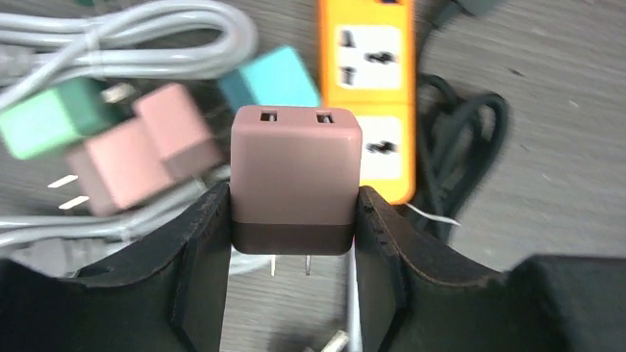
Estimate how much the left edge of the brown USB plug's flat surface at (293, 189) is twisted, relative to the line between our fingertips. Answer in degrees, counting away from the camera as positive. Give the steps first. Normal (right, down, forward): [0.07, 0.38, -0.92]
Line between the fingertips: [1.00, 0.00, 0.04]
Result: -2
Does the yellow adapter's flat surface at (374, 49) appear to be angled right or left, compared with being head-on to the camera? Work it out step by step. Normal (right, down, forward): [0.16, 0.09, -0.98]
Result: Right.
